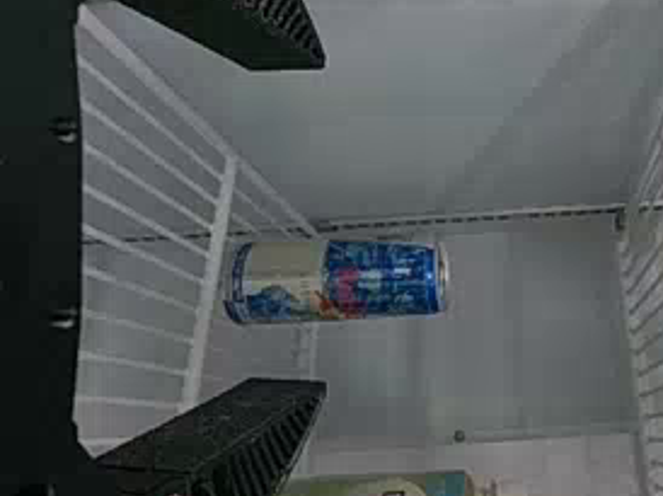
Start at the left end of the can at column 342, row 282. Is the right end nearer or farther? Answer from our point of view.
Nearer.
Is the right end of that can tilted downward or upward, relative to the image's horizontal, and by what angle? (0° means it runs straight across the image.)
3° upward.
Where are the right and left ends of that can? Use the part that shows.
column 446, row 277 and column 225, row 287
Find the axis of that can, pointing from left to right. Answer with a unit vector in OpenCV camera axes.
[0.96, -0.04, -0.29]
